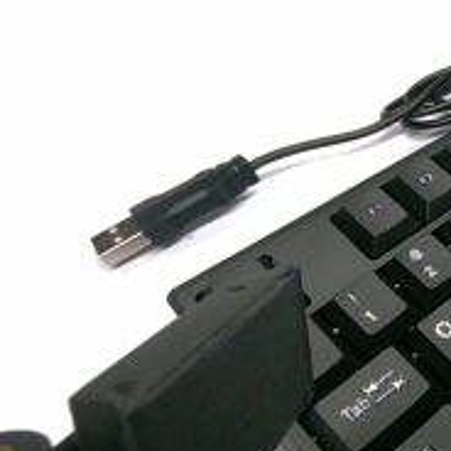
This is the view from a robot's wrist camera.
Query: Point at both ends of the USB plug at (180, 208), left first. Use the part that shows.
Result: (100, 257) and (252, 165)
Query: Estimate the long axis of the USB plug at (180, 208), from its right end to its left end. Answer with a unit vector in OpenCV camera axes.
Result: [-0.80, 0.59, -0.09]
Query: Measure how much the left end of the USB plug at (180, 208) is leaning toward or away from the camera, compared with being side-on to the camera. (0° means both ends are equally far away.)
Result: Toward by 3 deg
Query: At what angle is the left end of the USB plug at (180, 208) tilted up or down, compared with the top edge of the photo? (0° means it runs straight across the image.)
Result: Down by 31 deg
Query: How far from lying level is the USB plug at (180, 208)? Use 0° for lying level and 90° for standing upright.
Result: 7 deg
